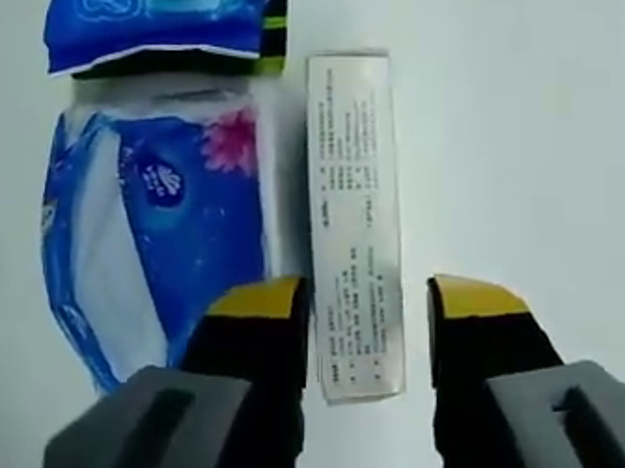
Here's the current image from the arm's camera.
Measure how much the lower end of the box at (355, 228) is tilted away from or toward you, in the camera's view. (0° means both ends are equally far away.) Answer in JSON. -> {"direction": "away", "degrees": 7}
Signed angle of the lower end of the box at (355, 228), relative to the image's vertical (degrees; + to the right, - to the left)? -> 3
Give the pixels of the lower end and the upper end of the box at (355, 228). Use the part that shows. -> (366, 400) and (345, 54)
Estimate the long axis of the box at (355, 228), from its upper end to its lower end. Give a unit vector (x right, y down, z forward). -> (0.05, 0.99, 0.11)
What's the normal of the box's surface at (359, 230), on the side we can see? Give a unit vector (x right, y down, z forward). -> (-0.01, 0.11, -0.99)
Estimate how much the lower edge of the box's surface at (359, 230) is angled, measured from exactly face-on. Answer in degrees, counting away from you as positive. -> 6
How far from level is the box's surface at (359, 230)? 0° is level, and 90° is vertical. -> 1°.
